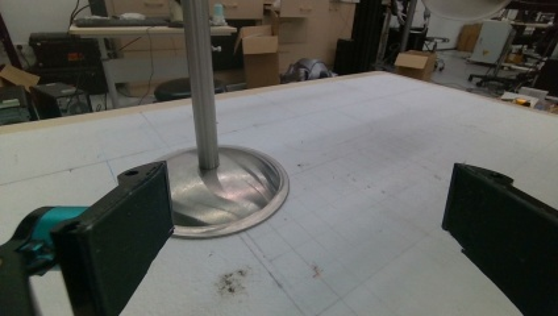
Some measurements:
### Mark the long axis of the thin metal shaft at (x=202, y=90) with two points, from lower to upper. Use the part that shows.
(x=210, y=169) and (x=194, y=1)

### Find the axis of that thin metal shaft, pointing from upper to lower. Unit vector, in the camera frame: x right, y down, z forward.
x=-0.04, y=0.87, z=0.49

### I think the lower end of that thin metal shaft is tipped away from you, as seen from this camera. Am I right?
Yes.

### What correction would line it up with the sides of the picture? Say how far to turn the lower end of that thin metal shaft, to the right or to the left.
Turn it 5° left.

